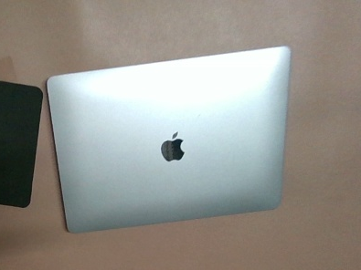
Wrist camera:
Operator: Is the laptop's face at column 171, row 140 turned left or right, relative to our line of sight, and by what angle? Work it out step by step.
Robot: Normal (right, down, forward): (0.30, 0.11, -0.95)
Result: right by 16°
